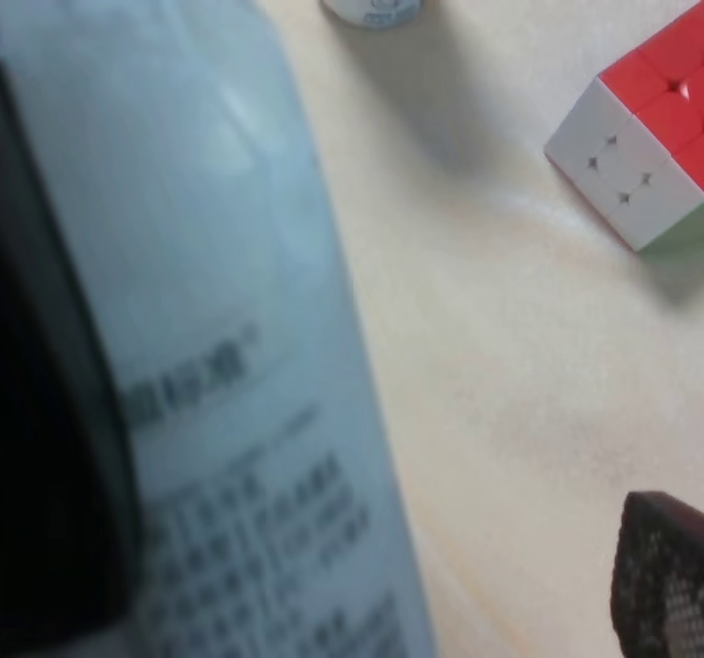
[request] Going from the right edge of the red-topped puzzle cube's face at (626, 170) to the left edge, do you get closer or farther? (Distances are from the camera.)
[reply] farther
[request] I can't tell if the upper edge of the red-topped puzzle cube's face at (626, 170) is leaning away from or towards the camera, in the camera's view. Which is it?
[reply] towards
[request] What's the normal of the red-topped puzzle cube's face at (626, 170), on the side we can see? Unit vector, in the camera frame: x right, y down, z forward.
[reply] x=-0.77, y=0.57, z=-0.28
